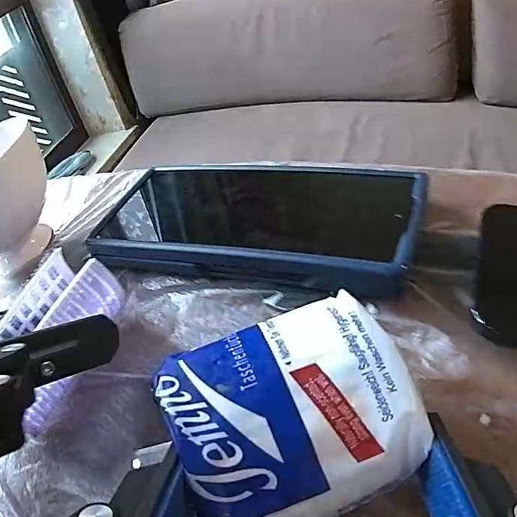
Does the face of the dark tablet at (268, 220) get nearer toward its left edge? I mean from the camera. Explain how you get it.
Normal (right, down, forward): [-0.23, -0.72, -0.65]
Result: no

